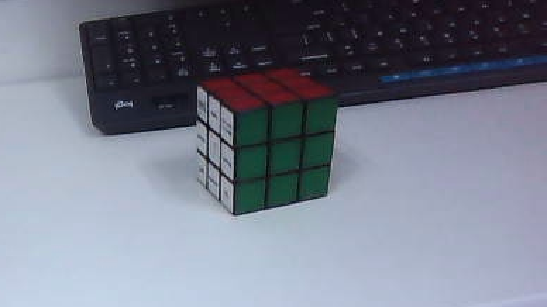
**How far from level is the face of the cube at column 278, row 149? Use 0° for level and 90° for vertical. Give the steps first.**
Normal (right, down, forward): x=0.44, y=0.33, z=-0.84
Up: x=0.03, y=-0.92, z=-0.39
Result: 88°.

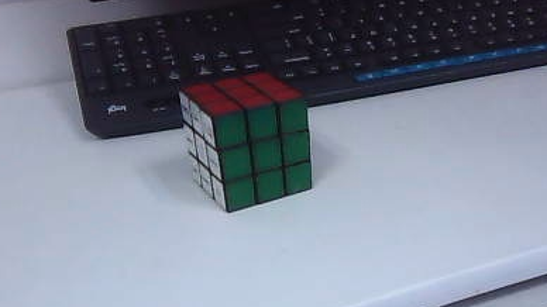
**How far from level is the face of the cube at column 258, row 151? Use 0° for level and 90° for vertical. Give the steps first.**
Normal (right, down, forward): x=0.43, y=0.30, z=-0.85
Up: x=-0.08, y=-0.91, z=-0.40
Result: 88°.

